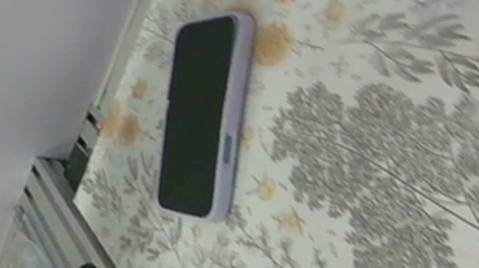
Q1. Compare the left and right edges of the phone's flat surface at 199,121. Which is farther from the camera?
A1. Left

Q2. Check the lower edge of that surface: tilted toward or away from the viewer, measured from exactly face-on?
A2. Toward

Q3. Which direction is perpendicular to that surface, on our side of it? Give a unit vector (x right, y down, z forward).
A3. (-0.78, -0.12, -0.62)

